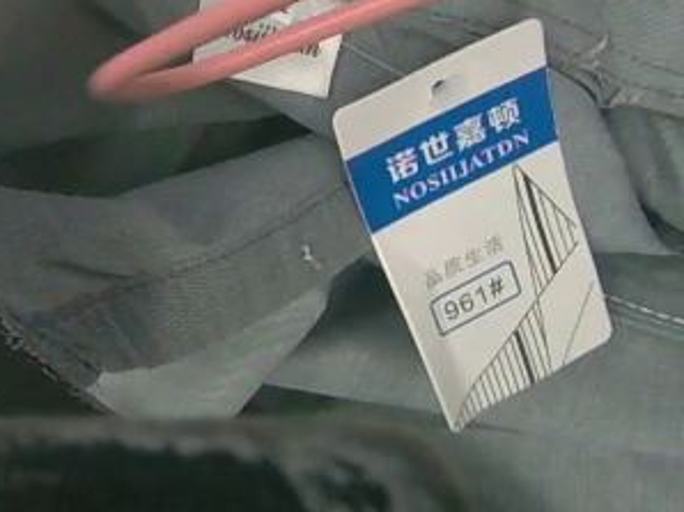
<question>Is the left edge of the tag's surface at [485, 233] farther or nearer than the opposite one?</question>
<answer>nearer</answer>
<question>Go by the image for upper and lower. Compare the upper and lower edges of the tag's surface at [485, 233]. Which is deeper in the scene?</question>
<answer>lower</answer>
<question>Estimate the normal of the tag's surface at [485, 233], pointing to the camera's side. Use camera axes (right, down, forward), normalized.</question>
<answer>(0.47, 0.42, -0.78)</answer>
